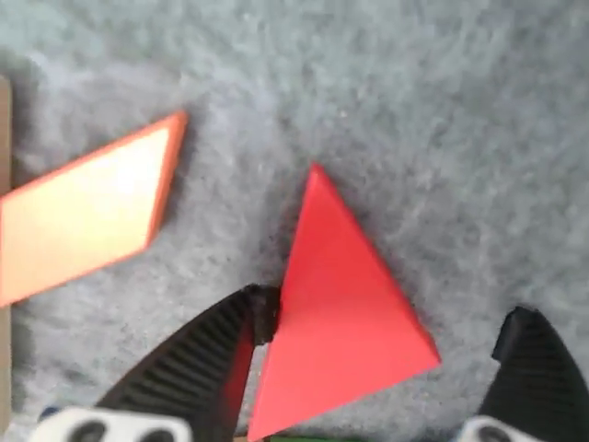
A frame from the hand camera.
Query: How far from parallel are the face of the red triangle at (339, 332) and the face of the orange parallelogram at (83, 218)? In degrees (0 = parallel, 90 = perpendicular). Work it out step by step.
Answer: Normal (right, down, forward): (-0.17, 0.44, -0.88)
Other normal: (-0.02, 0.43, -0.90)
Result: 9°
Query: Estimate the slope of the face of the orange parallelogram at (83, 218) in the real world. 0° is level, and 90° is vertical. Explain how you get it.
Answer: Normal (right, down, forward): (-0.02, 0.43, -0.90)
Up: (-0.06, 0.47, -0.88)
Result: 4°
